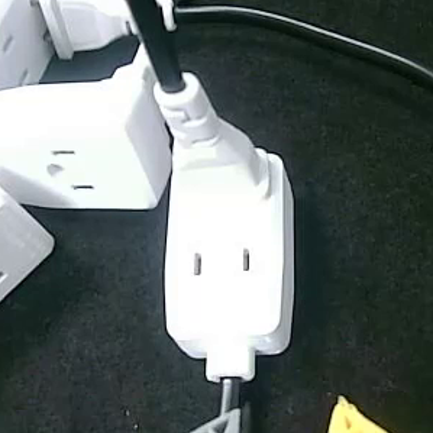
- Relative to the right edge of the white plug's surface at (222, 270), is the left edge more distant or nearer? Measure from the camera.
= More distant
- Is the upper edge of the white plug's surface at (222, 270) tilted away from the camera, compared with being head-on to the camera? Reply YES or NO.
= YES
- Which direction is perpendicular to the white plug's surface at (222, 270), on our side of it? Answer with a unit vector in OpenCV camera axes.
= (-0.22, -0.26, -0.94)
